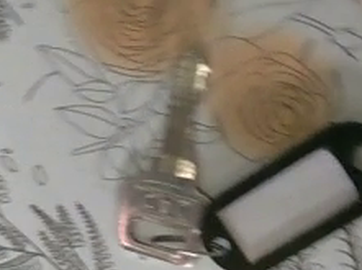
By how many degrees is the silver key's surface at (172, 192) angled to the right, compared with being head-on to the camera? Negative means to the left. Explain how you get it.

Normal (right, down, forward): (-0.28, 0.00, -0.96)
Result: -17

